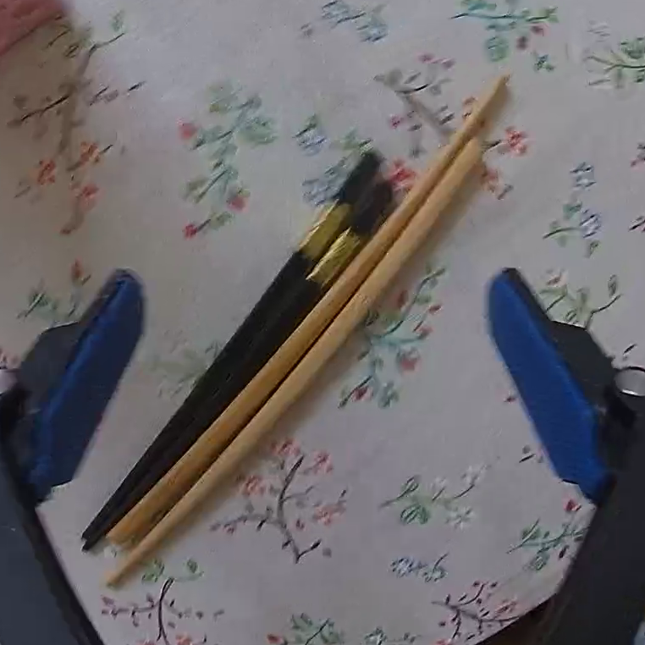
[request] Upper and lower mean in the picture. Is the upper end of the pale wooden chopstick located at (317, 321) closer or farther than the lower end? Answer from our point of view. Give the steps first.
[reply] Ends: upper (504, 76); lower (113, 544)
Axis, lower to upper (right, down, forward): (0.63, -0.77, -0.11)
Result: Closer.
